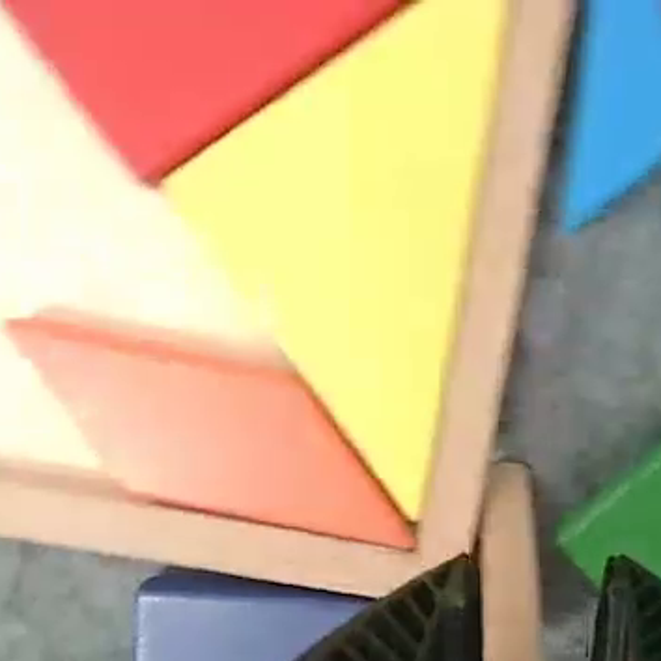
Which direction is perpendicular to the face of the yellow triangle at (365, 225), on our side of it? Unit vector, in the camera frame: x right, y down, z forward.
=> [-0.17, 0.05, -0.98]
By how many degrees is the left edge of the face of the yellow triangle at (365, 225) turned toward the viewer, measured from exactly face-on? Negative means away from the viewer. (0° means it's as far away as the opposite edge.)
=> -7
